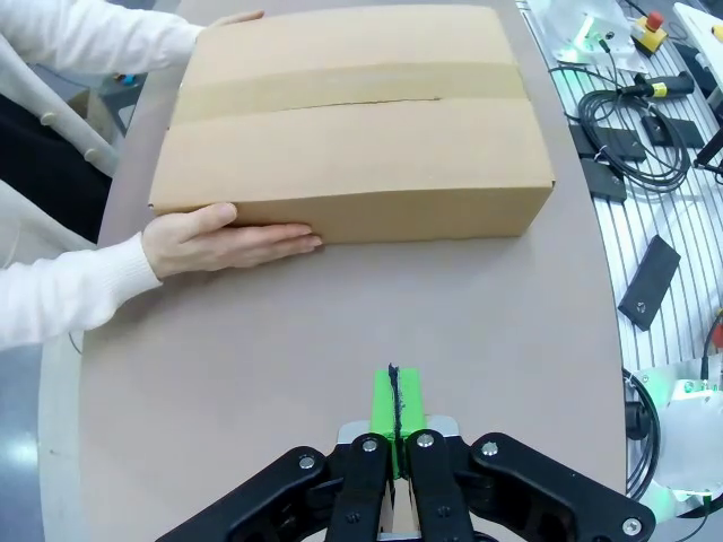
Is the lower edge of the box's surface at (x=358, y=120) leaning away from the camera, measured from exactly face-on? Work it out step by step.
Normal (right, down, forward): (-0.06, -0.30, -0.95)
Result: Nope
